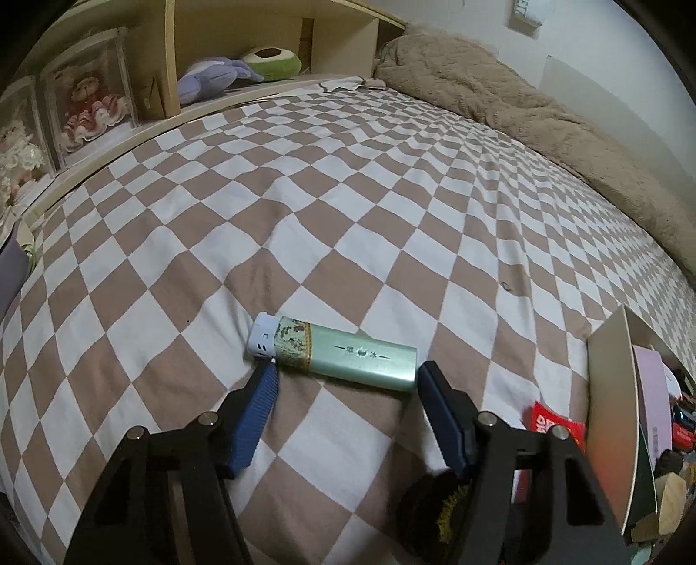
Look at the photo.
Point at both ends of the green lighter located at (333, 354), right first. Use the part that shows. (418, 373) and (249, 331)
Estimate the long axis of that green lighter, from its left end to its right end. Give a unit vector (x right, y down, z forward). (0.97, 0.25, 0.01)
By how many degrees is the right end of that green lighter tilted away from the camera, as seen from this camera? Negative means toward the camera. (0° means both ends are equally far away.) 2
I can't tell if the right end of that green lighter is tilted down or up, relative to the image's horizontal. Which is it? down
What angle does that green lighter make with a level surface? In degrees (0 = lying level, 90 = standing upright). 0 deg
